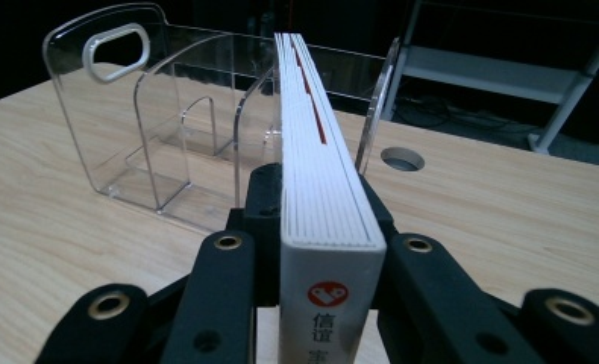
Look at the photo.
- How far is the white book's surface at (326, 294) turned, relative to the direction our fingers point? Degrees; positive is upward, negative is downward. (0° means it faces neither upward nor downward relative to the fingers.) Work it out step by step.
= Normal (right, down, forward): x=0.05, y=0.52, z=-0.85
Fingers: x=-0.07, y=-0.31, z=0.95
Result: -13
